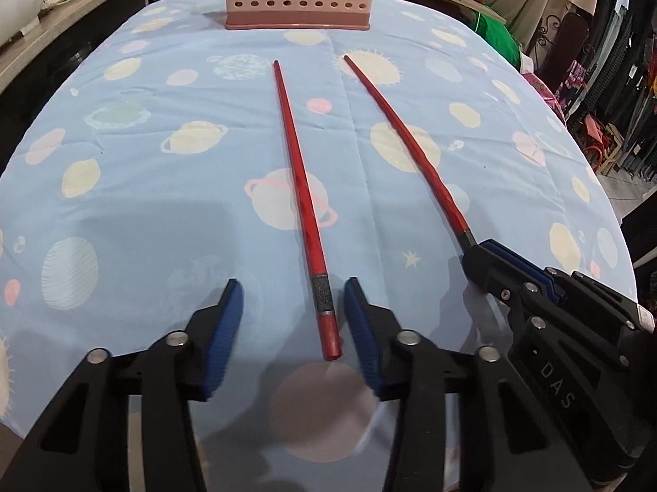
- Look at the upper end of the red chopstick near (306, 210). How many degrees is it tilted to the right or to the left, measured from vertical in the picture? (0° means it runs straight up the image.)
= 11° left.
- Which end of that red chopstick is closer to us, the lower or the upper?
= Lower.
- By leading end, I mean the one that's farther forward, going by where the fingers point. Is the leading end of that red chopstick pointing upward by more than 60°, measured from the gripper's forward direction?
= No.
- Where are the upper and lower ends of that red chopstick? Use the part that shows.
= (275, 60) and (334, 359)
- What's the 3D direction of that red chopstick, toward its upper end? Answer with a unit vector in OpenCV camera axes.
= (-0.20, -0.90, 0.39)
